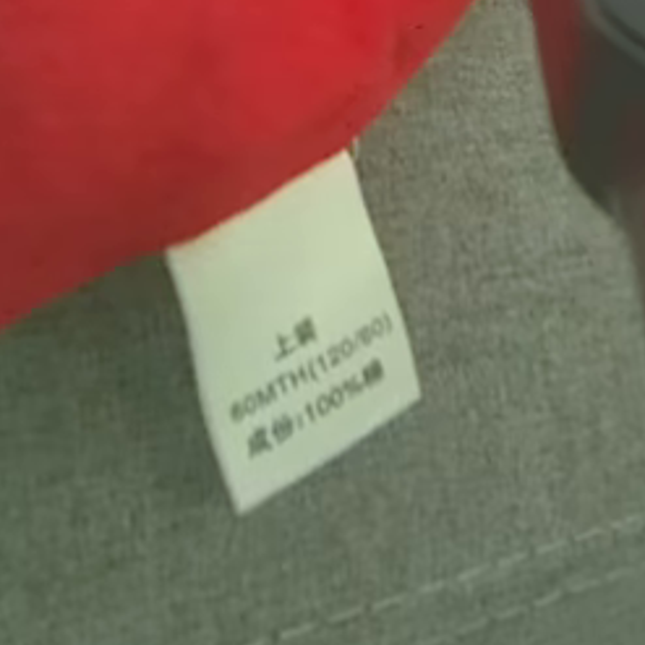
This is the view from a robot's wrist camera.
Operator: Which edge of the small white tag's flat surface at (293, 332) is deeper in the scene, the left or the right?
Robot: The right edge
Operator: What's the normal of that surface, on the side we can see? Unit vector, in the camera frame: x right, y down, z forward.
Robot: x=0.57, y=0.08, z=-0.82
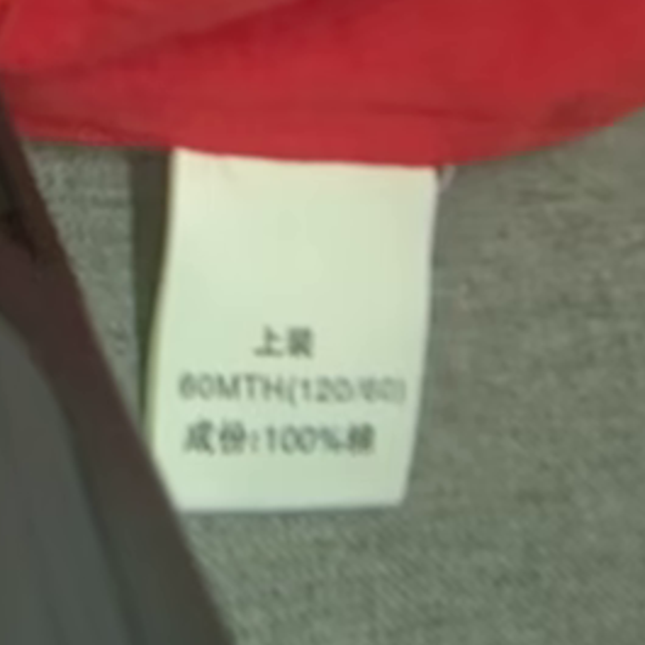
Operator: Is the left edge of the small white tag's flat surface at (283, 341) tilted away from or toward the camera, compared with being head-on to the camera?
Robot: Toward the camera
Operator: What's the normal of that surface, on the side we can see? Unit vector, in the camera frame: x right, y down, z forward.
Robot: x=0.55, y=0.04, z=-0.84
